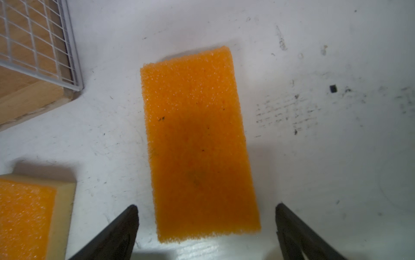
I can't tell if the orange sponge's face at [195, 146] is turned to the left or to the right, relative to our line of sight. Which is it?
To the left
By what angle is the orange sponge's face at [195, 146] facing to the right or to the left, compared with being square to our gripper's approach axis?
To the left by 7°
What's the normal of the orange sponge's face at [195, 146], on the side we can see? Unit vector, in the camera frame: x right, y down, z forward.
(-0.09, -0.08, -0.99)
